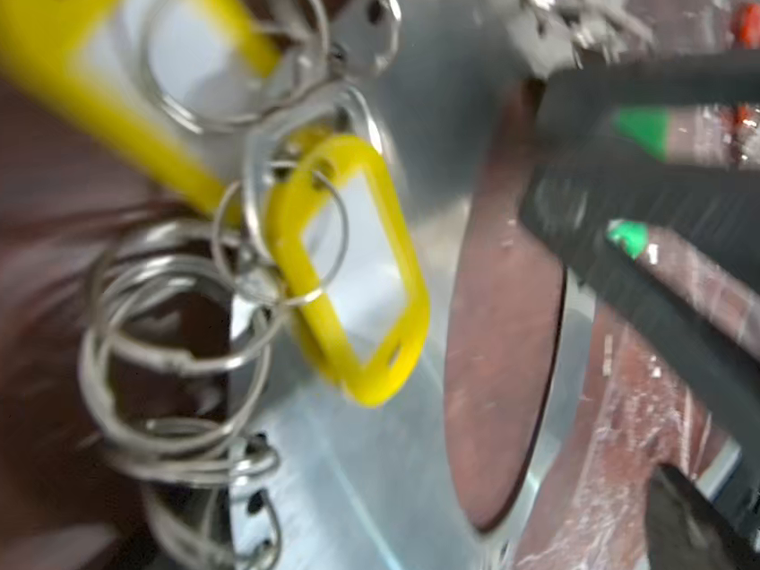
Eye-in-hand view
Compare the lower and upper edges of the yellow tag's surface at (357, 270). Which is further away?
lower
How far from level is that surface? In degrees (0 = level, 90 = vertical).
4 degrees
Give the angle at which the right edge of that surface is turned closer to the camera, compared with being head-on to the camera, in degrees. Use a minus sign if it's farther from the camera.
-45
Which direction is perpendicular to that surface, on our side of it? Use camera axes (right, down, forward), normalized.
[0.70, 0.31, -0.65]
